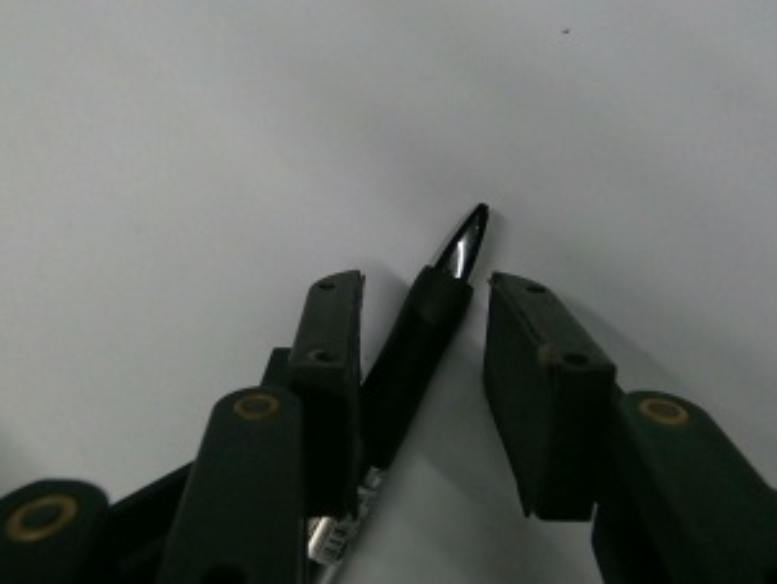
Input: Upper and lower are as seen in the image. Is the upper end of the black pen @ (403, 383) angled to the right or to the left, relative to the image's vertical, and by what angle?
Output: Right by 22°.
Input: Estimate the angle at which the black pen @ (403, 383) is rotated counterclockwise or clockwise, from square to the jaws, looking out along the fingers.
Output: CW by 24°.
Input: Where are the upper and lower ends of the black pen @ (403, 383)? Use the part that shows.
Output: (475, 201) and (322, 583)
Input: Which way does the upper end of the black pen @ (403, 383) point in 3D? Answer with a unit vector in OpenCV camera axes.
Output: (0.38, -0.92, 0.09)
